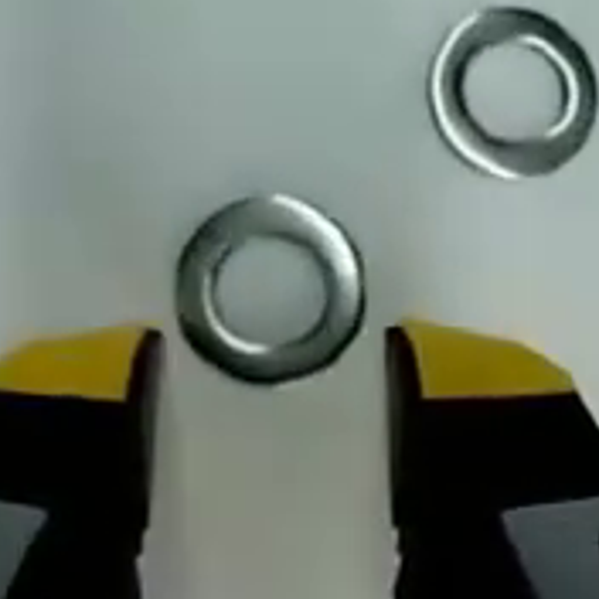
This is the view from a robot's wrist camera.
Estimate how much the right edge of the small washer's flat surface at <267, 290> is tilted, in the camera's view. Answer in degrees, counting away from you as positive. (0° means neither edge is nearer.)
-5
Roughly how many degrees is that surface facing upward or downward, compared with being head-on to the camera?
Up by 2 degrees
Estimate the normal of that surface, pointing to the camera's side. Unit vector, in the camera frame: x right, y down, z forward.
x=-0.04, y=-0.02, z=-1.00
